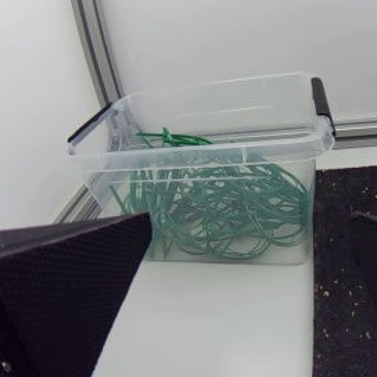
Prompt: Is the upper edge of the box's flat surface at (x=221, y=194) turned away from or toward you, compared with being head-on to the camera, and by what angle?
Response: toward me by 47 degrees

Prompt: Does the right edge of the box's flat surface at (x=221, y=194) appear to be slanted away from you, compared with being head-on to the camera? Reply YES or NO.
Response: NO

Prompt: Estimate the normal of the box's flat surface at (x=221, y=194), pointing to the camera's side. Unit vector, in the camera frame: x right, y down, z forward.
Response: x=-0.26, y=0.71, z=-0.66

